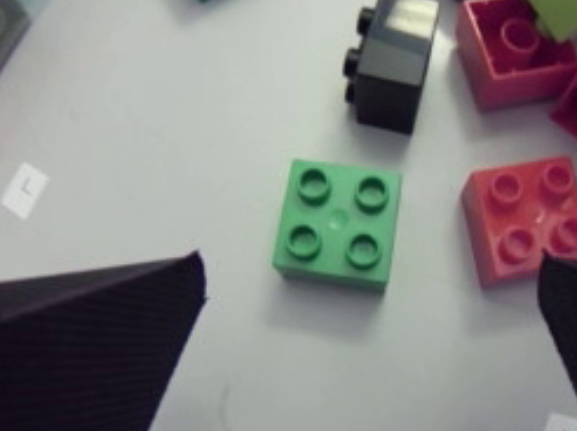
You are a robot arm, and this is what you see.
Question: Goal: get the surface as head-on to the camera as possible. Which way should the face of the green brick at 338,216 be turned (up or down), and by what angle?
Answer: Turn it down by 15°

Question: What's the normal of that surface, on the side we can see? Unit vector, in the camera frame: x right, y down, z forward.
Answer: (-0.10, -0.26, -0.96)

